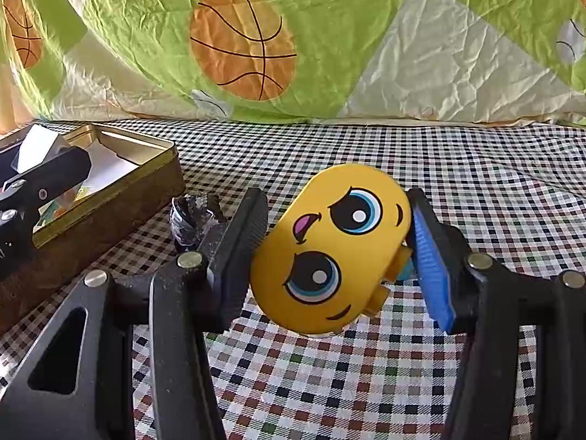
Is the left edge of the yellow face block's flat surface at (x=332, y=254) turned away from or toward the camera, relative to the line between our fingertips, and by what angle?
away by 2°
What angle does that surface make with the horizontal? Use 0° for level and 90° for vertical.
30°
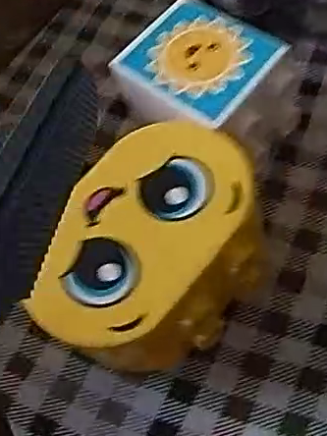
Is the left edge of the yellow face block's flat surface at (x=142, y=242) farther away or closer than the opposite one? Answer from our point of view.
farther away
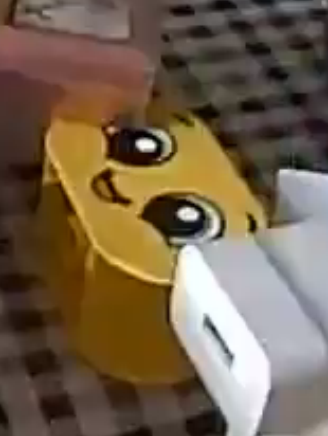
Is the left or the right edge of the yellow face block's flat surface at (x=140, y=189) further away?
right
